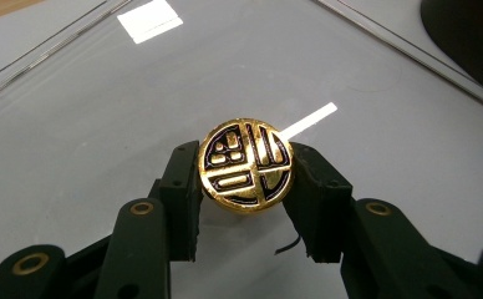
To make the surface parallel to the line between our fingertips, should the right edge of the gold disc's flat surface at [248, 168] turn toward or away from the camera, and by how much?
turn it 3 deg toward the camera
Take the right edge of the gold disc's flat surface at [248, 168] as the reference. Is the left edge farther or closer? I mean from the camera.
closer
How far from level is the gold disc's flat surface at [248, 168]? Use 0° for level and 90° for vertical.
2 deg
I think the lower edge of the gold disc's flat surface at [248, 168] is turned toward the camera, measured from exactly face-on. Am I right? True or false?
true
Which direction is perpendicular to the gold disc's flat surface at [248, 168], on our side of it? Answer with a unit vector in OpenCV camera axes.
x=0.12, y=-0.36, z=-0.92
